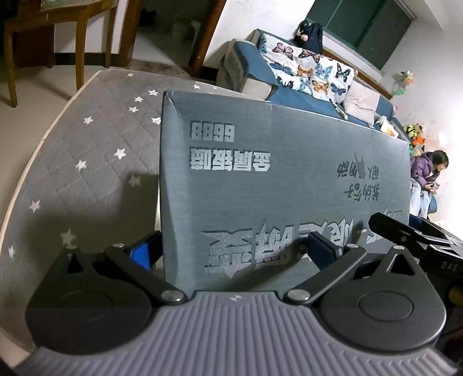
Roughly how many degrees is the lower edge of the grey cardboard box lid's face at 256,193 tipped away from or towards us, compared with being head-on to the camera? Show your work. Normal (right, down, forward): (0.31, 0.00, -0.95)
Result: 2 degrees away
